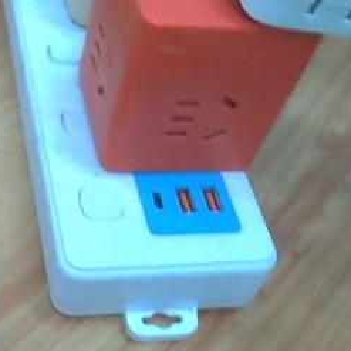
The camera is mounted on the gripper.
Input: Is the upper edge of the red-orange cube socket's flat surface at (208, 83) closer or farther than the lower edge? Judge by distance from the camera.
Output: Closer
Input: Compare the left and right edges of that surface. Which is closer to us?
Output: Left
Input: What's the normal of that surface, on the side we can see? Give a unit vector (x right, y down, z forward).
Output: x=0.22, y=0.73, z=-0.65
